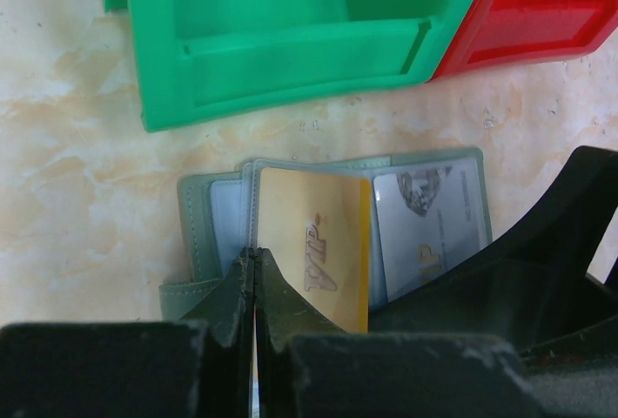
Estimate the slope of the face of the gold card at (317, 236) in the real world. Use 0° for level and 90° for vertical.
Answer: 4 degrees
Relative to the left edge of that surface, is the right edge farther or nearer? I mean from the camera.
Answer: farther
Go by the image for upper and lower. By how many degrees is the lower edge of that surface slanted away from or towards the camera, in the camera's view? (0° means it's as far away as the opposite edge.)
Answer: 0 degrees
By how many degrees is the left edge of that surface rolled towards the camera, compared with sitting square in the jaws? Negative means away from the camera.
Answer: 17
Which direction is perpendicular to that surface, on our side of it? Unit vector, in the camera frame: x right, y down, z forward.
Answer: (0.43, -0.07, -0.90)
